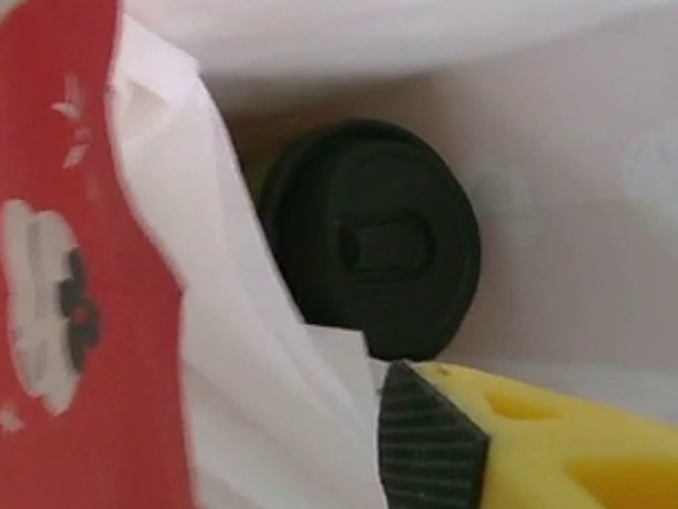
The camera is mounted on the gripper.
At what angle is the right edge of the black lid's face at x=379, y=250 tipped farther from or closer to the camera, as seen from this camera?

Farther from the camera by 41°

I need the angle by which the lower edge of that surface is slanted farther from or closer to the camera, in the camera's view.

Closer to the camera by 3°

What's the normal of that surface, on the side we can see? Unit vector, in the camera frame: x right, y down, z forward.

(0.63, -0.03, -0.78)

